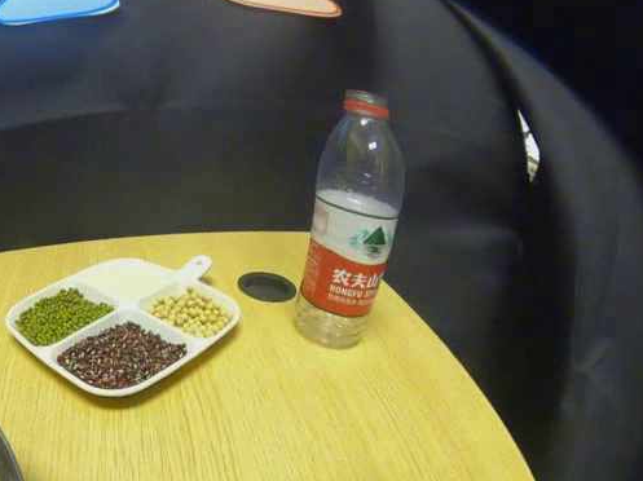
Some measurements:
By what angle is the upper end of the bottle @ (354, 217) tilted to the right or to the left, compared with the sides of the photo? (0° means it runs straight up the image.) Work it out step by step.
Ends: upper (359, 90); lower (324, 345)
Result: right by 8°
